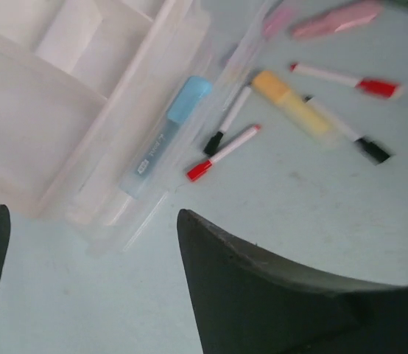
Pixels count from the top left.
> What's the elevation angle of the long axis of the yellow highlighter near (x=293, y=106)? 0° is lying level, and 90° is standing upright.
9 deg.
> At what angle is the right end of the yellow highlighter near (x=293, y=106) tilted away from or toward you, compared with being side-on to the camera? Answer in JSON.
{"direction": "away", "degrees": 2}
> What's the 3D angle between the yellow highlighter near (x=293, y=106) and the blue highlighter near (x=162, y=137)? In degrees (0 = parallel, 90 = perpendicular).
76 deg.
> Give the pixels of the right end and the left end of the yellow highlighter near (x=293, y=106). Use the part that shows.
(x=331, y=139) and (x=257, y=75)
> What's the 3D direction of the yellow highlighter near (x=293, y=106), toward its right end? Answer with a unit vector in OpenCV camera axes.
(0.69, 0.72, 0.01)
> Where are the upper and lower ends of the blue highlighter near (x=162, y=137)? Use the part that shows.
(x=201, y=77) and (x=126, y=193)
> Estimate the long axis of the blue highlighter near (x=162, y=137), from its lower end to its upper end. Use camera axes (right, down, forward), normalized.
(0.54, -0.84, 0.06)
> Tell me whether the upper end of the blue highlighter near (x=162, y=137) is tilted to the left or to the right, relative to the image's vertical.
Right.
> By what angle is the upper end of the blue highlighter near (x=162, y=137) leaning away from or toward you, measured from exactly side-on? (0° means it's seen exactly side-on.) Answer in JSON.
{"direction": "away", "degrees": 6}
